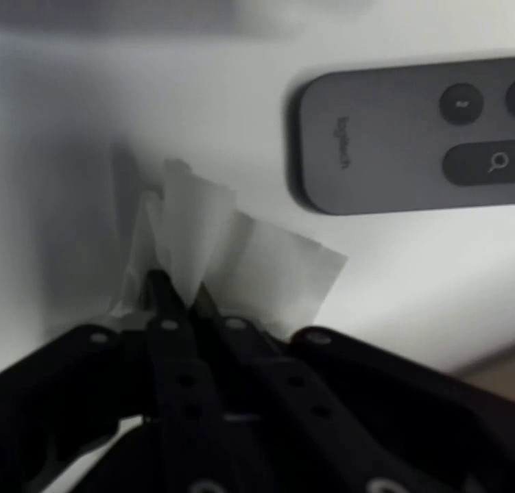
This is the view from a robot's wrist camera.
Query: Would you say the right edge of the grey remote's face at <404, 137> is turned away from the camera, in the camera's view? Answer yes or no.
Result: Yes.
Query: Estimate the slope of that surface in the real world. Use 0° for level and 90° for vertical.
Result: 1°.
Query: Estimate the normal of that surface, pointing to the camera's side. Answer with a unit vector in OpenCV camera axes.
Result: x=0.26, y=0.03, z=-0.96
